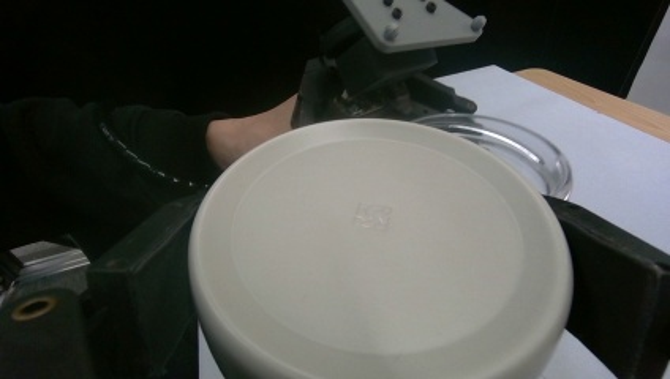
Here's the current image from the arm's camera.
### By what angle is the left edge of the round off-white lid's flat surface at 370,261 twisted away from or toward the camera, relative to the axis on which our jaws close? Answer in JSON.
{"direction": "none", "degrees": 0}

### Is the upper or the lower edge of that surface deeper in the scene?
the upper edge

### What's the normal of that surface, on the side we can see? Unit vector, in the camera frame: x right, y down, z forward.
(0.01, -0.71, -0.71)

